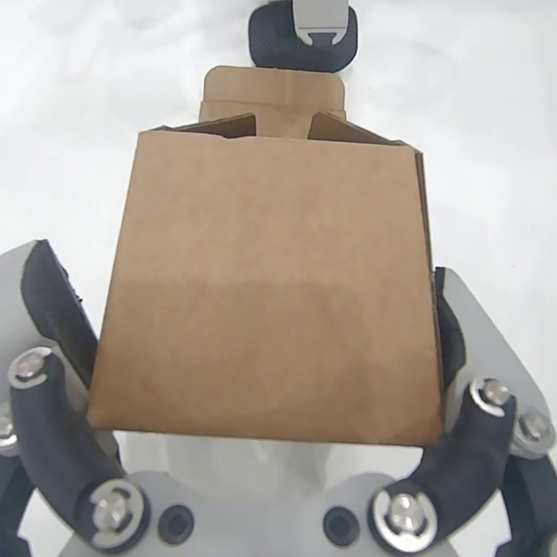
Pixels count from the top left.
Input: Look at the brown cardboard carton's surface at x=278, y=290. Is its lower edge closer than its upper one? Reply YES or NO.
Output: YES
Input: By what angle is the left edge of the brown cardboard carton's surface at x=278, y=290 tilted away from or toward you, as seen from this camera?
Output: Toward by 2°.
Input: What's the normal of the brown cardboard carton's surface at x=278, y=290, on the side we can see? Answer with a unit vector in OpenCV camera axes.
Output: (0.04, -0.34, -0.94)
